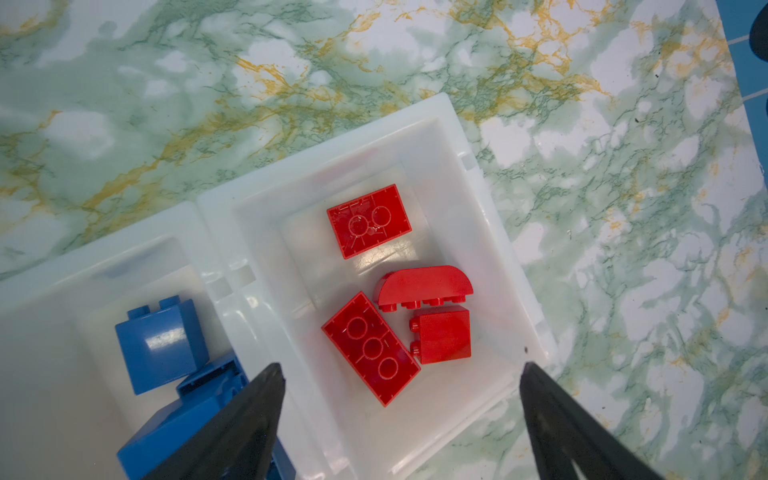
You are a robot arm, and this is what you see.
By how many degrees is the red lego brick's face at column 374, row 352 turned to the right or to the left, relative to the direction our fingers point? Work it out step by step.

Normal (right, down, forward): x=0.18, y=-0.03, z=-0.98
Fingers: x=0.04, y=-0.50, z=0.87
Result: 15 degrees to the right

